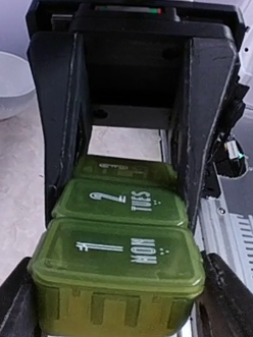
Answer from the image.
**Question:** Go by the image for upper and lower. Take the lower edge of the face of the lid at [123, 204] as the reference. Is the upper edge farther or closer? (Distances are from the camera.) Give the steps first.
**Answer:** Normal (right, down, forward): (0.09, -0.88, -0.46)
Result: Farther

